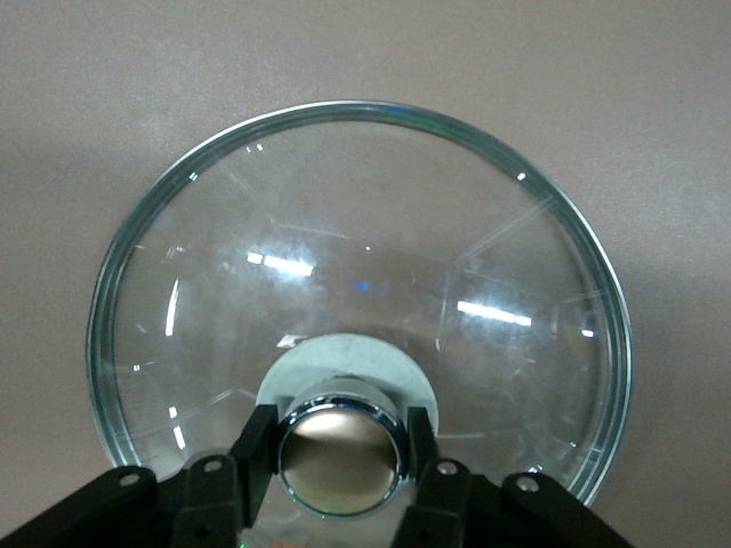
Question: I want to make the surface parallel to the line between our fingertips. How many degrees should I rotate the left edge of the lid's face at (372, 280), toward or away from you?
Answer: Turn it toward me by 1 deg.

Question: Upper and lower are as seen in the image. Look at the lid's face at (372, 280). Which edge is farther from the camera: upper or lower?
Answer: The lower edge.

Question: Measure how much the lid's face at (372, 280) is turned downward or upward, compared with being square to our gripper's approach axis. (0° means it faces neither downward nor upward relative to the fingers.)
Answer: Downward by 5 deg.

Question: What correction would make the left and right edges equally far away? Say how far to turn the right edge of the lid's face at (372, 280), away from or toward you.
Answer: Turn it away from me by 1 deg.

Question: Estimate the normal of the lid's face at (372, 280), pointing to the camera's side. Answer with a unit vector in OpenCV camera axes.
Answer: x=-0.03, y=0.16, z=-0.99

